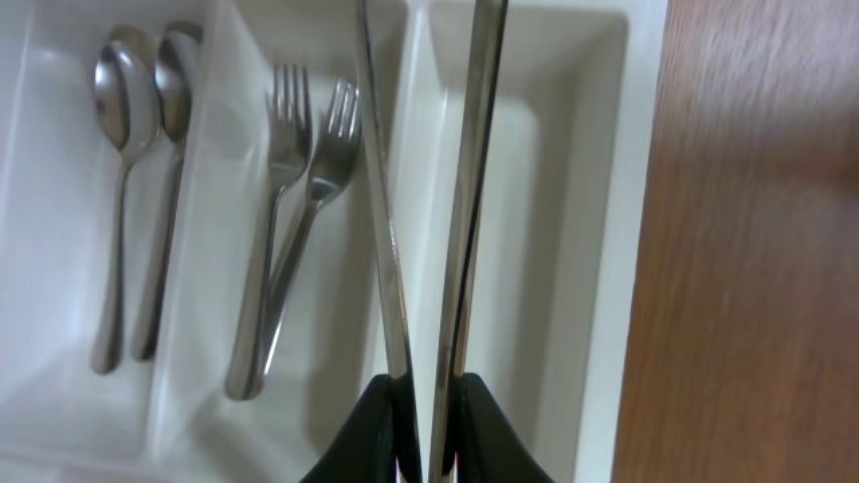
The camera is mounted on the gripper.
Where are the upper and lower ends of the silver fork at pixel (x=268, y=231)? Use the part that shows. (x=300, y=67) and (x=237, y=399)
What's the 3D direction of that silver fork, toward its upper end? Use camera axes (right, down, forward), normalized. [0.19, -0.98, -0.01]
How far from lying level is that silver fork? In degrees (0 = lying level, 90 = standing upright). 0°
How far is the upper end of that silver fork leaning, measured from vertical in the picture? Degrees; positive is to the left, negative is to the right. -11
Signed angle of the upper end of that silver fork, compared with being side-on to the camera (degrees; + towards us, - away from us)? 4
